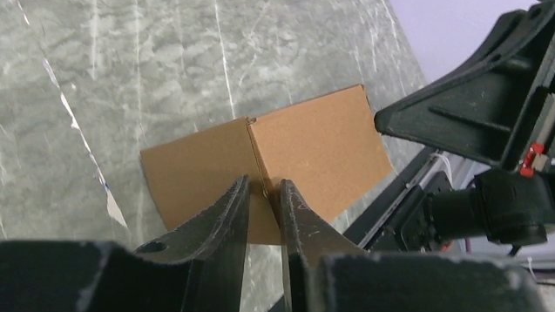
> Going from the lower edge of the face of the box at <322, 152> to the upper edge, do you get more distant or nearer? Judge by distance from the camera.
more distant
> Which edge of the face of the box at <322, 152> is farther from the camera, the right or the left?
the right edge
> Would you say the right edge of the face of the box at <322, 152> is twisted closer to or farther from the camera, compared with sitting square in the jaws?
farther from the camera
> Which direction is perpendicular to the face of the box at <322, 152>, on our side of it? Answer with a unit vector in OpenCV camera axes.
(0.68, -0.18, -0.71)
